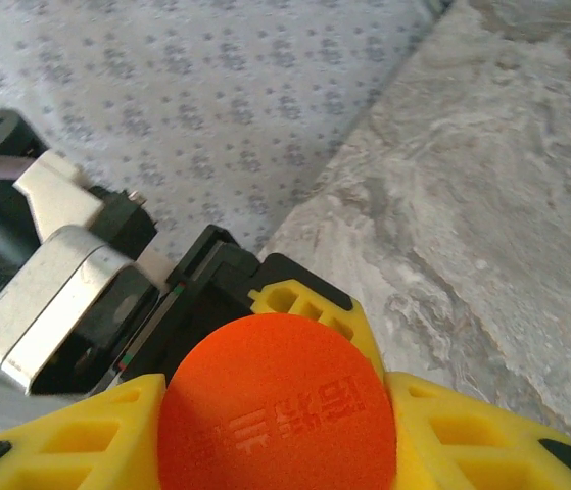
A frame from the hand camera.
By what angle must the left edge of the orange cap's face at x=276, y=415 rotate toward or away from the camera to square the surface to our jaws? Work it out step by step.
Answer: Normal (right, down, forward): (-0.07, -0.43, -0.90)
Line between the fingertips: (1.00, -0.02, 0.04)
Result: turn it 5 degrees toward the camera
